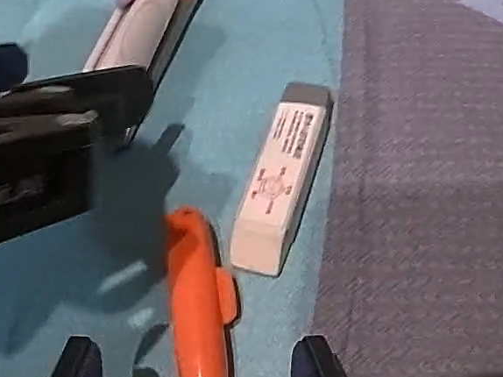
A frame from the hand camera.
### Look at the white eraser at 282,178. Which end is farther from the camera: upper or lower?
Upper

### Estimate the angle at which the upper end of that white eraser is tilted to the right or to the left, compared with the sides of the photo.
Right by 18 deg

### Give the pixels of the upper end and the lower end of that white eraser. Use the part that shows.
311,83 and 251,272

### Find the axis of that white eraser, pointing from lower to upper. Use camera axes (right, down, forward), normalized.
[0.30, -0.85, 0.44]

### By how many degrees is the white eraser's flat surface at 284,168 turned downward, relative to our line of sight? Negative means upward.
-35

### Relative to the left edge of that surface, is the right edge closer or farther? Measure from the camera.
Closer

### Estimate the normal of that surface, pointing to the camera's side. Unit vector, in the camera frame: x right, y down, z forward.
[-0.19, -0.54, -0.82]

